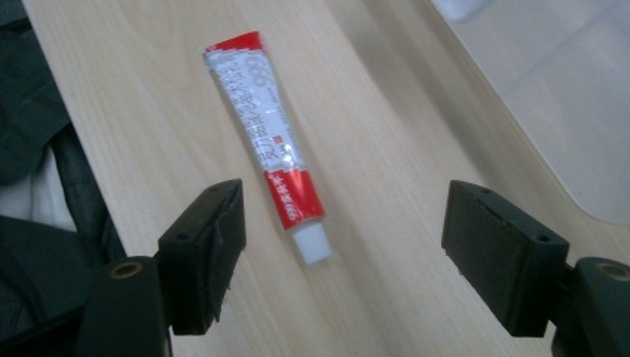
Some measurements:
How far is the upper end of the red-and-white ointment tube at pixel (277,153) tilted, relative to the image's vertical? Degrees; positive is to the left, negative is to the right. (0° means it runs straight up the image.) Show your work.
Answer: Ends: upper (231,39); lower (320,260)
Result: 22
